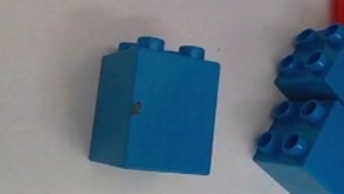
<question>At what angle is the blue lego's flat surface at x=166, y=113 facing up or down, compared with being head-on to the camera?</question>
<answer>0 degrees</answer>
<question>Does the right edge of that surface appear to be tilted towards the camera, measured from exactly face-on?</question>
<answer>no</answer>
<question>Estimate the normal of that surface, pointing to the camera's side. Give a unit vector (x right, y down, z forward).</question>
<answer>[0.47, -0.03, -0.88]</answer>
